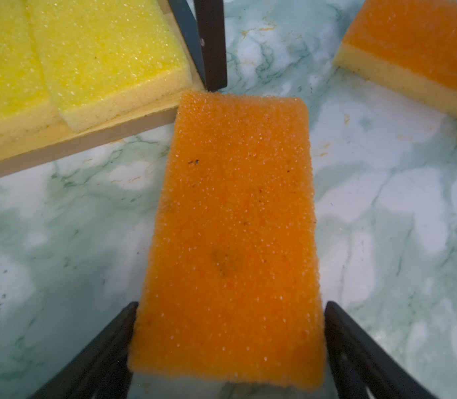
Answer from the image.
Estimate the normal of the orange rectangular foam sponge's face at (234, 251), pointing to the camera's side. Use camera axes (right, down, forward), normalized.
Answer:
[0.02, -0.37, -0.93]
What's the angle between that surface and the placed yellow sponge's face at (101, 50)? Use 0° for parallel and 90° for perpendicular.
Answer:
3 degrees
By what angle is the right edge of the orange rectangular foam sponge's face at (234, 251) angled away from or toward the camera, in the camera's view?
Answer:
away from the camera by 3 degrees
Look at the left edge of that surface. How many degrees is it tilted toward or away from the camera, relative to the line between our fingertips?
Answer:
toward the camera by 1 degree
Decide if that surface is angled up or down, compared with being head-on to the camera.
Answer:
up
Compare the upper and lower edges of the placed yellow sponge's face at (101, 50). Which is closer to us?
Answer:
the lower edge
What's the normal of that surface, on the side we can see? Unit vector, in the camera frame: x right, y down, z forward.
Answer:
[0.00, -0.32, -0.95]
